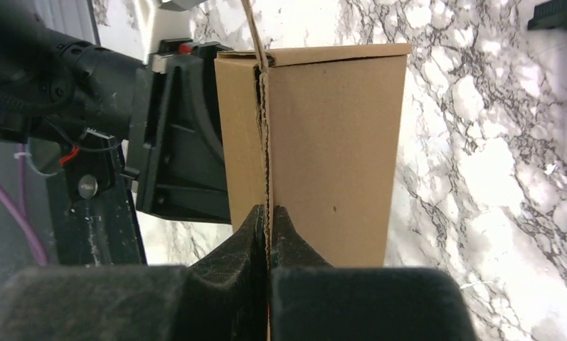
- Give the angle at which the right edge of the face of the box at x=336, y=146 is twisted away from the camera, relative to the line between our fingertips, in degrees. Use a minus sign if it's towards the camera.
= 38
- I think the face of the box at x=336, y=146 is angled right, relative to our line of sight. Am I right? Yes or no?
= yes
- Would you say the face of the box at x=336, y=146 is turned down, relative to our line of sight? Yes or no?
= yes
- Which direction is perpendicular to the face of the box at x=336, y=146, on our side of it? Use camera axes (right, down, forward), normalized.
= x=0.61, y=0.23, z=-0.76
